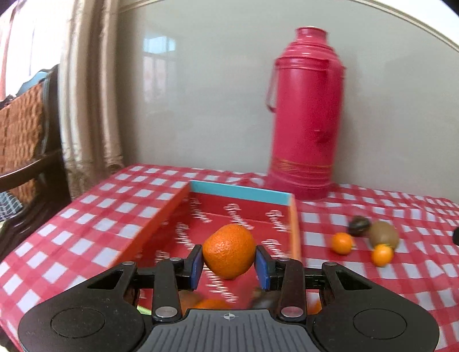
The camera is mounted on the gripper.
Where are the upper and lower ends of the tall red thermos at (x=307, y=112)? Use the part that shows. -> (x=311, y=26) and (x=295, y=199)
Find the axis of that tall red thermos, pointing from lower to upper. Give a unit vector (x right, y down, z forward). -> [0.03, -0.93, -0.37]
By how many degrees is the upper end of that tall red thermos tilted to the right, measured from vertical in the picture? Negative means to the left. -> 5
